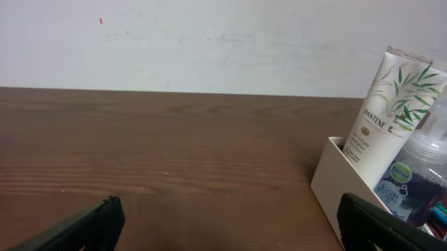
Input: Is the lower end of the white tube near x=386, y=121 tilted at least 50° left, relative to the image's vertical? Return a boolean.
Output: false
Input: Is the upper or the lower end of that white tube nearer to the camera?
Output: upper
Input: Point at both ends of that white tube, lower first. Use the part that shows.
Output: x=353, y=179 and x=425, y=52
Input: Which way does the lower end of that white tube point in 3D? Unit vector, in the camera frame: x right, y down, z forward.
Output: (-0.18, 0.88, 0.44)
